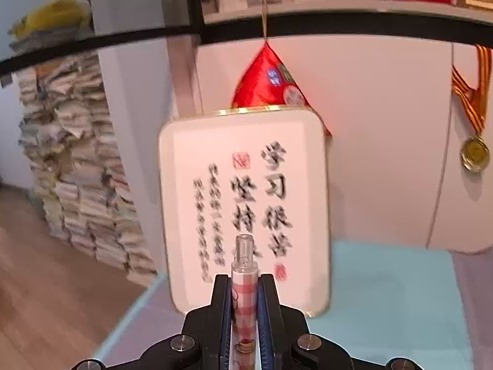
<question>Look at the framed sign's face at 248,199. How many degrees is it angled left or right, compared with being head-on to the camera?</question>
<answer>6 degrees left.</answer>
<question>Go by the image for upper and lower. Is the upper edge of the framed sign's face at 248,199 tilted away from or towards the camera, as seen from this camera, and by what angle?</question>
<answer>4 degrees towards the camera.</answer>
